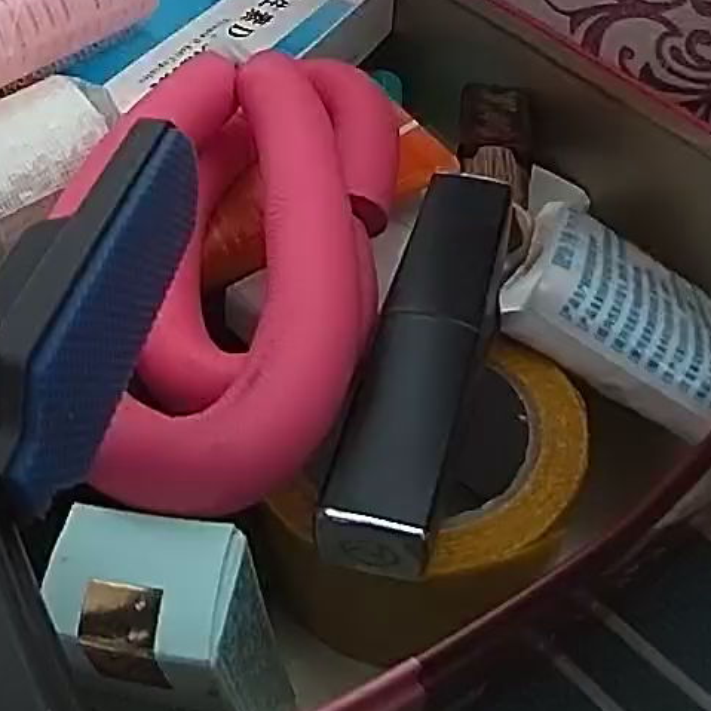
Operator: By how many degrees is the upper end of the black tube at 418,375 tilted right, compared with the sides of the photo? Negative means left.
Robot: 18
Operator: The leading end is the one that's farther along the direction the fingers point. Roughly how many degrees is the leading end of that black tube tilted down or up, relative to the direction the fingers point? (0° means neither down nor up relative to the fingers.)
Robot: 6° up
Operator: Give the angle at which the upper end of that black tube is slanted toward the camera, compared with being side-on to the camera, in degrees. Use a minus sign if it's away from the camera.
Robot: -39
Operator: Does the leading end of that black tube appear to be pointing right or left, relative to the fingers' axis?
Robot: right
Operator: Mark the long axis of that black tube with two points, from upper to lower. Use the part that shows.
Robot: 482,176 and 351,571
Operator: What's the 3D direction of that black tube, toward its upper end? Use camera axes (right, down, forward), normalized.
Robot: x=0.30, y=-0.75, z=0.60
